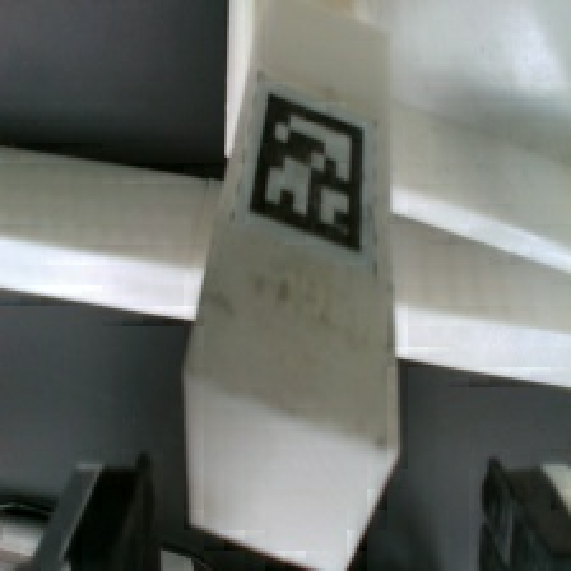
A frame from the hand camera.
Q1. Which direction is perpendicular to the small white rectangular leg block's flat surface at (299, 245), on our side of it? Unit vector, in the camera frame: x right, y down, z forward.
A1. (0.12, -0.63, -0.77)

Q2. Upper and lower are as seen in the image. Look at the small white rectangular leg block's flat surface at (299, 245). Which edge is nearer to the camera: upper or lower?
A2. lower

